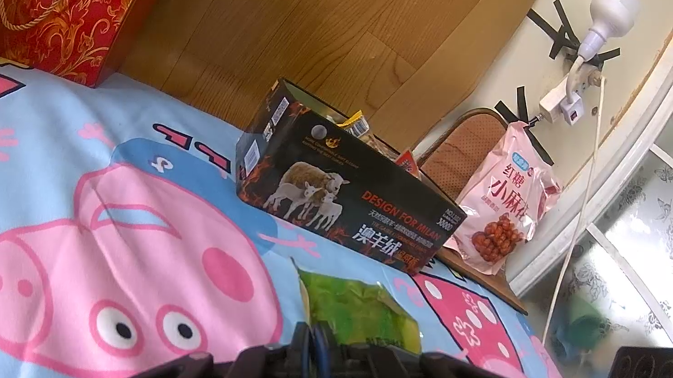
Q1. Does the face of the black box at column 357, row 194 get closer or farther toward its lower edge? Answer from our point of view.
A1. farther

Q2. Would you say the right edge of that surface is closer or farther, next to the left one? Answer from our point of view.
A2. farther

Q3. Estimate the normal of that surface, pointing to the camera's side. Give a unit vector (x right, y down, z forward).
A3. (0.26, 0.47, -0.85)

